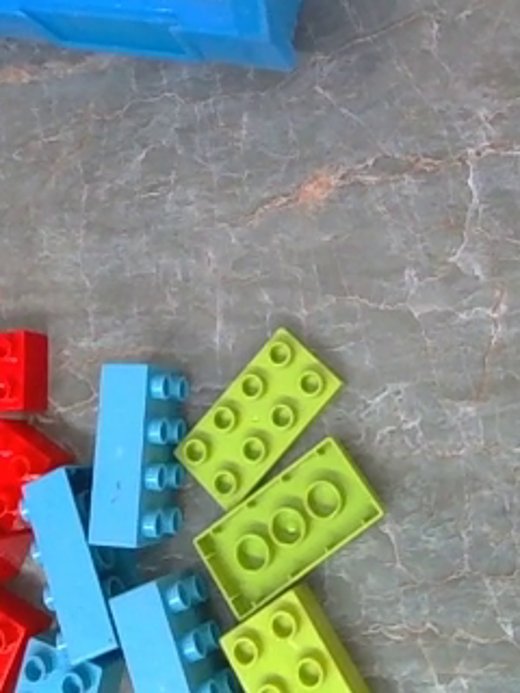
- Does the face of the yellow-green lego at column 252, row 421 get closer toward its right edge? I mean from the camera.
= yes
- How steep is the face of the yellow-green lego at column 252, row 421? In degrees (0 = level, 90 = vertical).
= 1°
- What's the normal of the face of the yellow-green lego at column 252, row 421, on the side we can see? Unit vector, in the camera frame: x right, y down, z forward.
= (-0.29, -0.12, -0.95)
